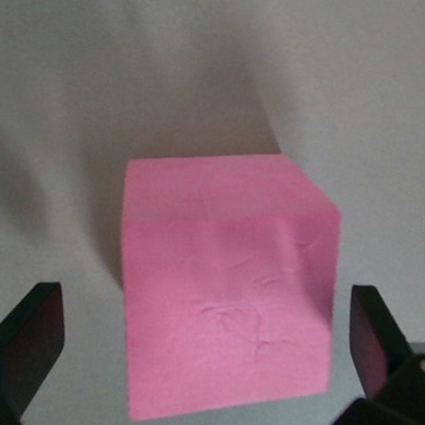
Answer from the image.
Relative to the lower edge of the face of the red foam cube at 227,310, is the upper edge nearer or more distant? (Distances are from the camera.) nearer
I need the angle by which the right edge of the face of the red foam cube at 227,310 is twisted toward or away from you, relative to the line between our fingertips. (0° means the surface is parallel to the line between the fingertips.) away by 11°
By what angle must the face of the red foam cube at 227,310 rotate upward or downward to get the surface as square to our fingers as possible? turn it up by 6°
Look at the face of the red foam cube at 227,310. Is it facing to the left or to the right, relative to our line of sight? right
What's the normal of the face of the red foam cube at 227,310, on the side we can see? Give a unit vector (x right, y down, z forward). x=0.15, y=0.35, z=-0.93
